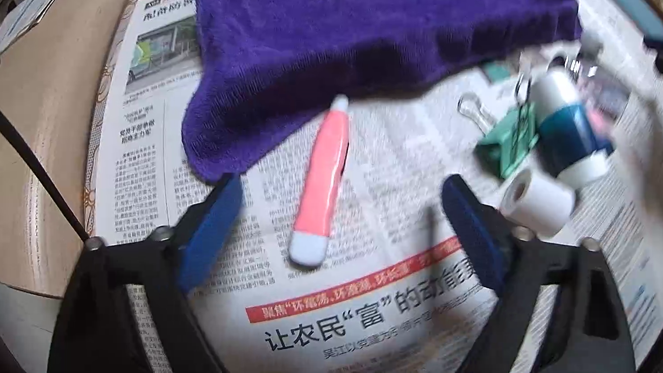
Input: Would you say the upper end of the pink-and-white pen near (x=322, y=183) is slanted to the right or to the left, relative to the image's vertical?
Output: to the right
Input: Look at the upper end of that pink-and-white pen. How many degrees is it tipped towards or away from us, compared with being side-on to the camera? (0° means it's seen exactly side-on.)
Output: 20 degrees away from us
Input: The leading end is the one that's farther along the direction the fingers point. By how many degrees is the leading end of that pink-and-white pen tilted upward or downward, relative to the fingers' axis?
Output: 39 degrees upward
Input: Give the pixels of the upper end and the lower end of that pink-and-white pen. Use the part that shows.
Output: (x=342, y=97) and (x=303, y=268)
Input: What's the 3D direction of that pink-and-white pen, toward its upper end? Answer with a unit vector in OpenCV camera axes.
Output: (0.19, -0.93, 0.30)
